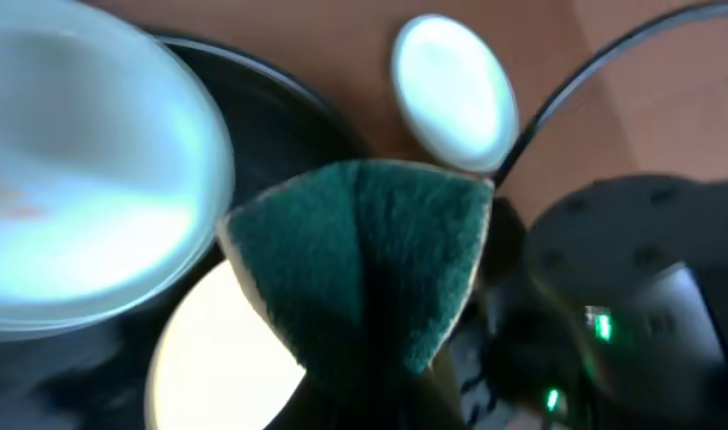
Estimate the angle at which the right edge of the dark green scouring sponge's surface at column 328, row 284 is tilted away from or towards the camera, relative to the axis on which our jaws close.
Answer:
6° away
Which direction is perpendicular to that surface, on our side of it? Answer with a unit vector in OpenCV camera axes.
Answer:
[0.10, -0.31, -0.95]
